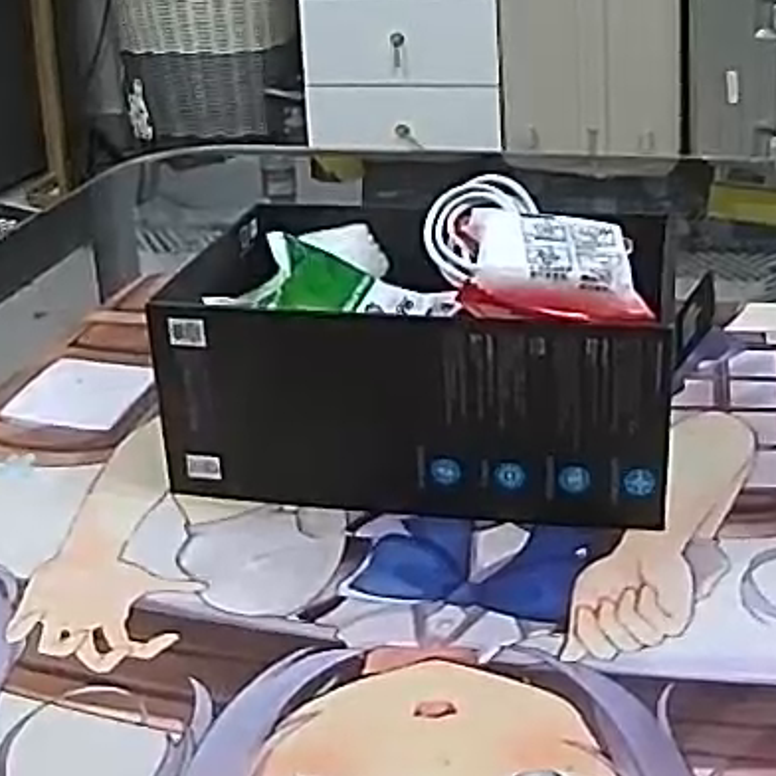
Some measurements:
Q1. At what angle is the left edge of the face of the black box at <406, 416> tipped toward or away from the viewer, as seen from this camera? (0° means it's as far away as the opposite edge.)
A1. 14° away from the viewer

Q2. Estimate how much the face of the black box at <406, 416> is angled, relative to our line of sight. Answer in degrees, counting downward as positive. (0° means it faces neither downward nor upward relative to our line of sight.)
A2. 27

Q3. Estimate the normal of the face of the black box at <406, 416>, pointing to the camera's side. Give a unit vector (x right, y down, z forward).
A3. x=-0.23, y=0.42, z=-0.88

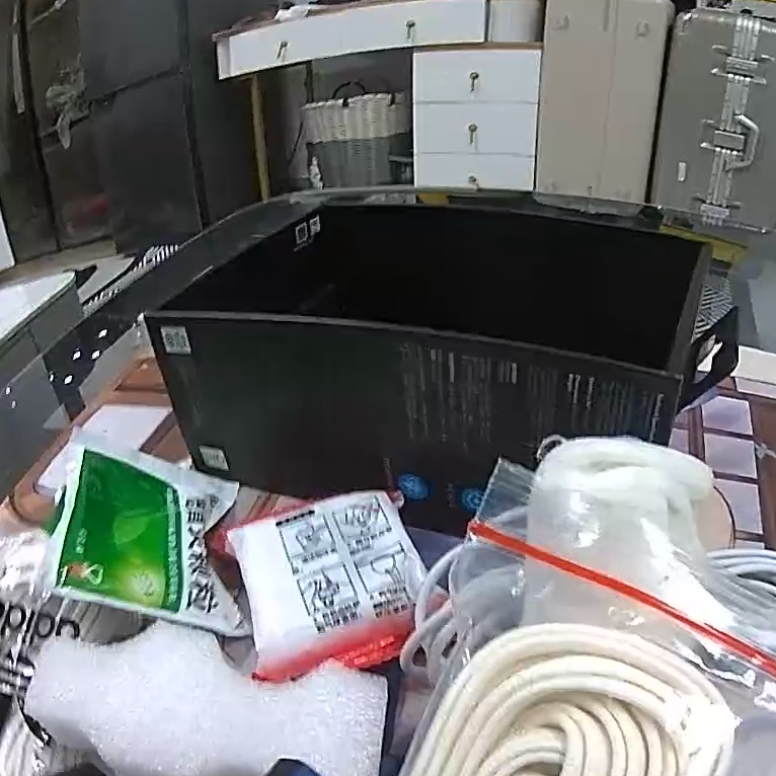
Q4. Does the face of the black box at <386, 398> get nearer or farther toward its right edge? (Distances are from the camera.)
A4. Nearer

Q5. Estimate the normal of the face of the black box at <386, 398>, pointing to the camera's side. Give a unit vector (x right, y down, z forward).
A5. x=-0.46, y=0.50, z=-0.73

